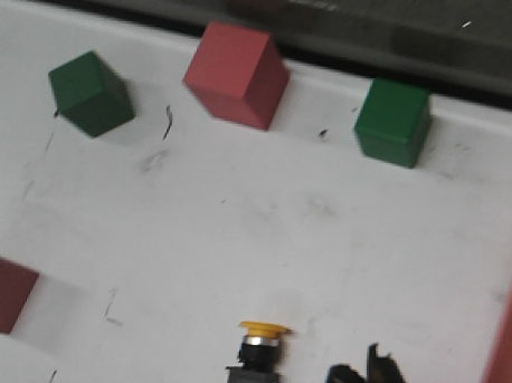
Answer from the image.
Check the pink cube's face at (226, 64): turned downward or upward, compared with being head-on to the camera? upward
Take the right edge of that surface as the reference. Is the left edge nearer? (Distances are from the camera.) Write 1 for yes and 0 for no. 0
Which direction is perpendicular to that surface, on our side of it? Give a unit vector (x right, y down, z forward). (-0.33, -0.34, -0.88)
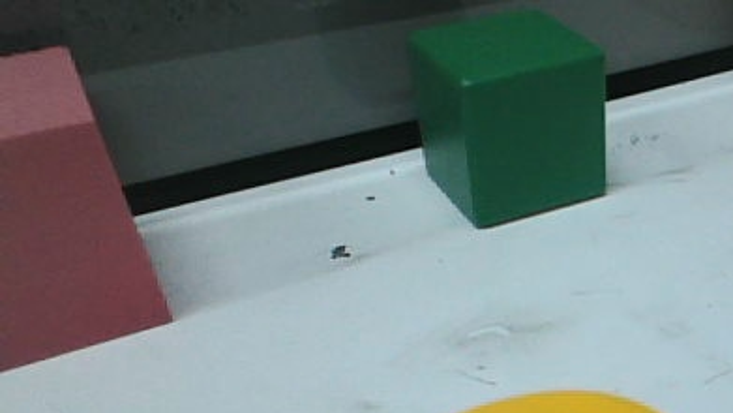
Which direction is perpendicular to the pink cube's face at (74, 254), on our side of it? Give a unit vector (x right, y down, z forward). (0.29, 0.39, -0.87)
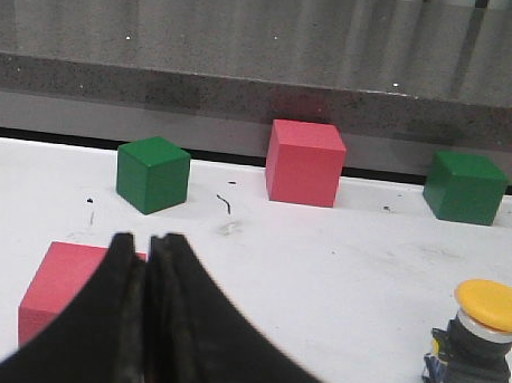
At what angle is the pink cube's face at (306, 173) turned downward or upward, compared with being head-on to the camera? downward by 28°
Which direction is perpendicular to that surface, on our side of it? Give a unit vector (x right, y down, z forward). (0.04, 0.50, -0.87)
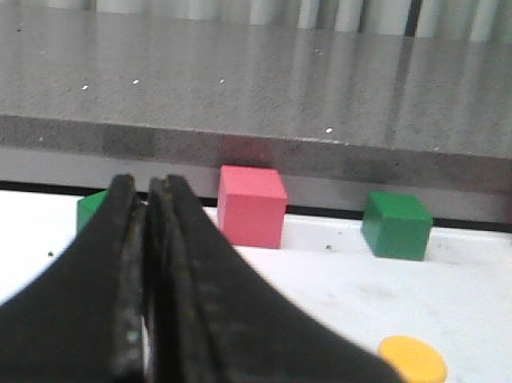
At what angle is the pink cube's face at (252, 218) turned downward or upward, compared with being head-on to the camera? downward by 33°
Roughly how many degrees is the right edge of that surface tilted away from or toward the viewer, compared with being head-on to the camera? away from the viewer by 7°
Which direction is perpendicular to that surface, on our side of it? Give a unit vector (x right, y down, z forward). (0.11, 0.50, -0.86)
